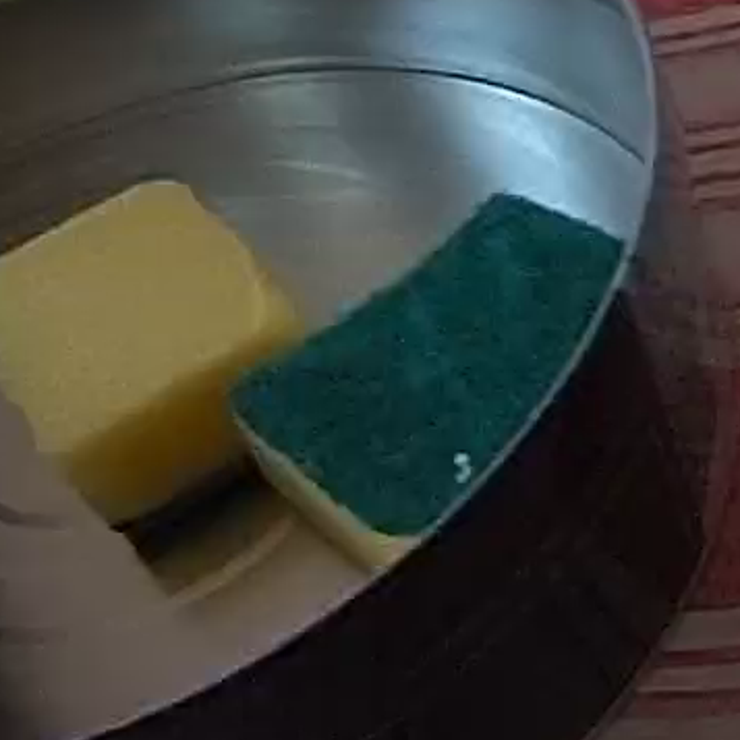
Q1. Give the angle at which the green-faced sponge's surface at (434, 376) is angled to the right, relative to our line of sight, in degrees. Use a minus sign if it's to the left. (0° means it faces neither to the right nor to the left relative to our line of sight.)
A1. -23

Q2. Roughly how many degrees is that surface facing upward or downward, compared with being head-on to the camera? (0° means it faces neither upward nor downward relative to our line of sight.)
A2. up by 35 degrees

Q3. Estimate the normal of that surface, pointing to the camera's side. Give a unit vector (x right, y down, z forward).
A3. [-0.36, -0.56, -0.75]

